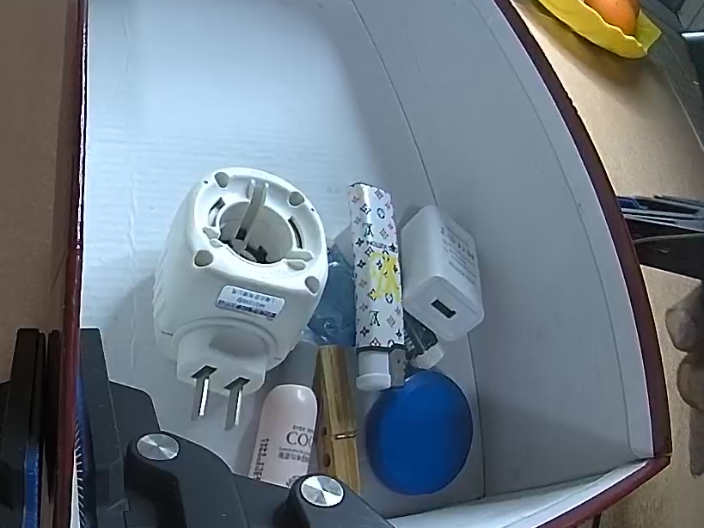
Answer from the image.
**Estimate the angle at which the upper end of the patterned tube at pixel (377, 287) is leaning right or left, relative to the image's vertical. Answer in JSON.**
{"direction": "left", "degrees": 2}

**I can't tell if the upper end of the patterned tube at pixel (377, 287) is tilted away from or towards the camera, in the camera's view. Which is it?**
away

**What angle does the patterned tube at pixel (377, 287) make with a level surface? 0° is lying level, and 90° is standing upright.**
1°

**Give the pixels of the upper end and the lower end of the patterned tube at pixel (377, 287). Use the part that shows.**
(369, 181) and (377, 392)

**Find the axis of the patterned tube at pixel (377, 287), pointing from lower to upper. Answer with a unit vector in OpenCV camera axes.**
x=-0.04, y=-0.91, z=0.42

